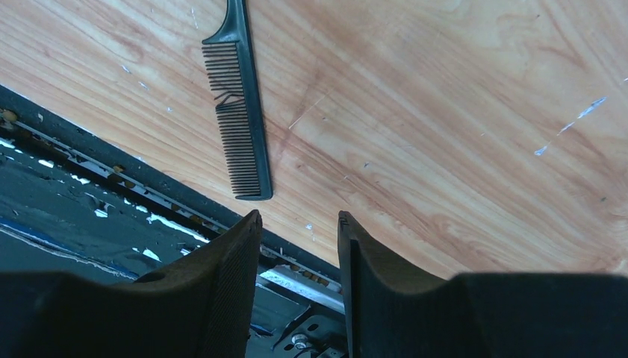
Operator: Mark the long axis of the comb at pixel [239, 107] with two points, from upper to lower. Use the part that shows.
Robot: [224, 0] and [252, 202]
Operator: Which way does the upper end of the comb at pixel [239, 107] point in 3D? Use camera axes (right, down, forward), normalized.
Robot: [-0.02, -0.85, -0.53]
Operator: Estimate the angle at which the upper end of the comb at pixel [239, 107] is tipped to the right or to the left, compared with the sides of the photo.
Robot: 8° left
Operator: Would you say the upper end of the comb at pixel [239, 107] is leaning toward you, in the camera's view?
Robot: yes
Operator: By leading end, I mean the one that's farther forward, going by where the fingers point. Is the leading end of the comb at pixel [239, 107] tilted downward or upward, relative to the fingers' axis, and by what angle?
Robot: 72° up
